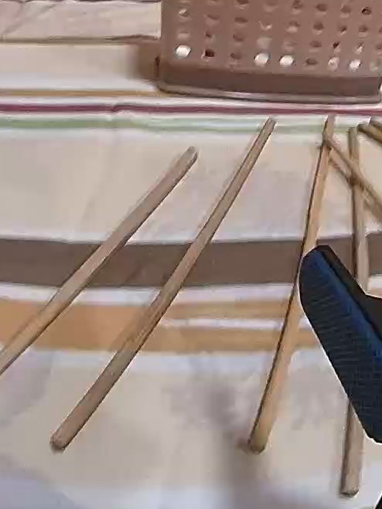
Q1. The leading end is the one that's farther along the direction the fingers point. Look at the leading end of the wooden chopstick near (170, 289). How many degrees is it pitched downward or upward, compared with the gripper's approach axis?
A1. 19° up

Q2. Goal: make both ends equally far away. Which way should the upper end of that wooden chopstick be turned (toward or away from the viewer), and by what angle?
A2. Turn it 41° toward the viewer

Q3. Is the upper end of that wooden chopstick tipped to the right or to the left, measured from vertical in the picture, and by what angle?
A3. 34° right

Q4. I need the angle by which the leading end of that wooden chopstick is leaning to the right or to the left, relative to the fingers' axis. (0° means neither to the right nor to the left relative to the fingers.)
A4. 33° right

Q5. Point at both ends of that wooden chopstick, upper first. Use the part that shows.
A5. (273, 118) and (55, 449)

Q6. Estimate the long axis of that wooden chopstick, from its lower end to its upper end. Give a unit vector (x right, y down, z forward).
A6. x=0.42, y=-0.66, z=0.62

